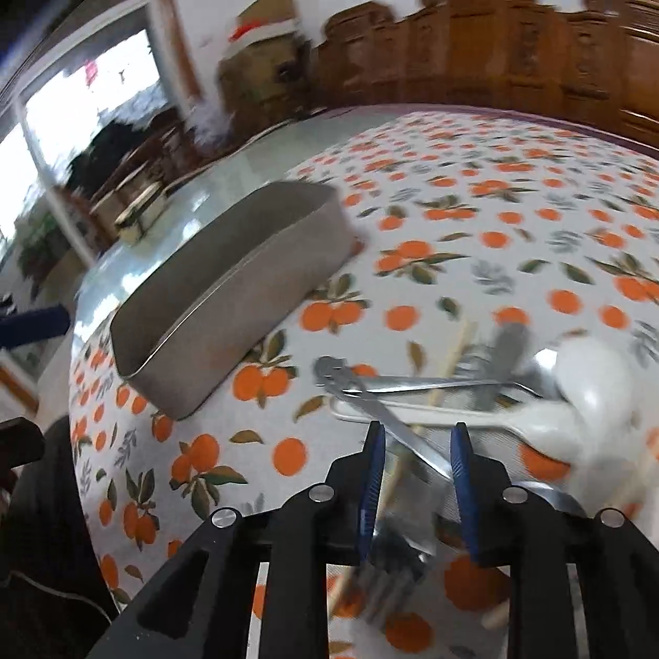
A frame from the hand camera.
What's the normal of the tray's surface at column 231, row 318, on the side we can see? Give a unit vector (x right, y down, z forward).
(0.65, 0.39, -0.65)
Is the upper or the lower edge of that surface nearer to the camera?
Upper.
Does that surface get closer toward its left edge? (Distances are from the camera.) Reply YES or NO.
YES
